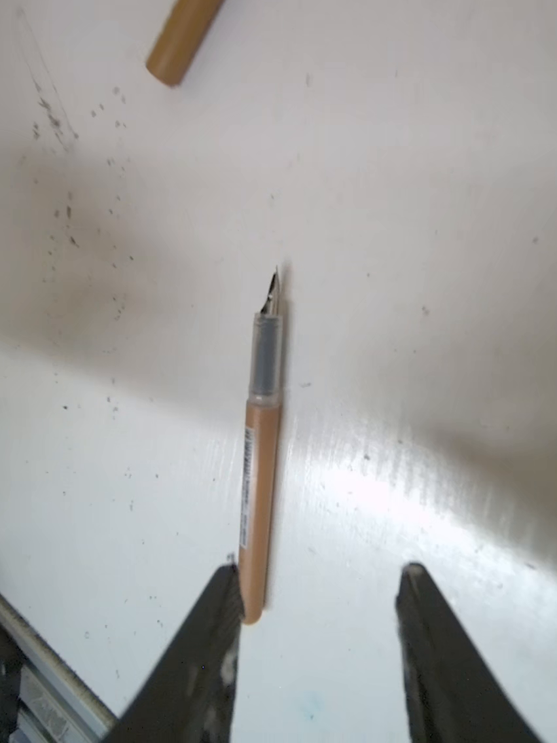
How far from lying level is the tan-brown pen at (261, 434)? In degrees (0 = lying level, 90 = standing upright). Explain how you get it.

Ends: upper (274, 271); lower (248, 624)
Axis, lower to upper (right, down, forward): x=0.08, y=-0.98, z=-0.20
Up: x=-0.58, y=0.12, z=-0.81
Result: 0 degrees

